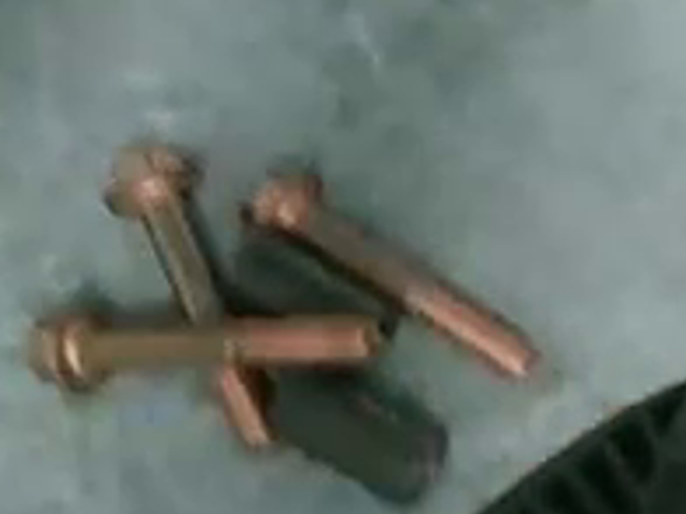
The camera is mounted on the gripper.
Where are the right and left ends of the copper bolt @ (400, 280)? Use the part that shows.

(533, 366) and (260, 189)

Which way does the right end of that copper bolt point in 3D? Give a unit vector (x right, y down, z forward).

[0.76, 0.54, -0.36]

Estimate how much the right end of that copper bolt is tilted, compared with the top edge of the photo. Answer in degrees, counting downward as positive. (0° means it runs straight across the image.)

33

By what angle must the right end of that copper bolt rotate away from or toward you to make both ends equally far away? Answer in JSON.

{"turn": "away", "degrees": 19}

